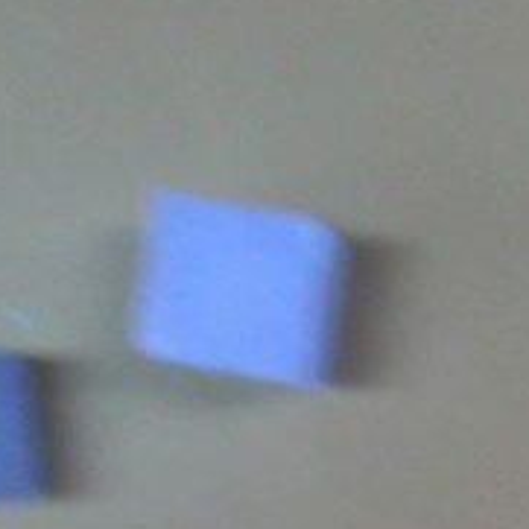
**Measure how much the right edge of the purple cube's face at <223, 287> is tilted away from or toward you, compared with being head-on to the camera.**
11° toward me

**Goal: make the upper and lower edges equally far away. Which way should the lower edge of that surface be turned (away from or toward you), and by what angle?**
turn it 5° away from me

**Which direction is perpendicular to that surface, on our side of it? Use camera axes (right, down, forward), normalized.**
x=-0.16, y=-0.11, z=-0.98

